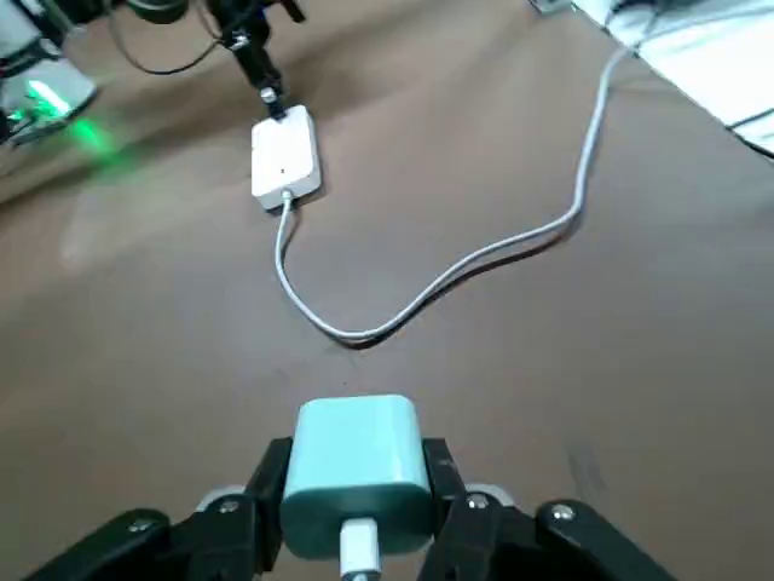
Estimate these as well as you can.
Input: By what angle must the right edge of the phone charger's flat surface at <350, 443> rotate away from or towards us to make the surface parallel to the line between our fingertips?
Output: Turn it 2° away from us
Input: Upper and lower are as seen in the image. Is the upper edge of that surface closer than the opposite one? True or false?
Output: False
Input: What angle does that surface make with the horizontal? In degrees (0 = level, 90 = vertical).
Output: 34°
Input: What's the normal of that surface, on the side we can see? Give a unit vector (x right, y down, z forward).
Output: [-0.05, -0.92, -0.40]
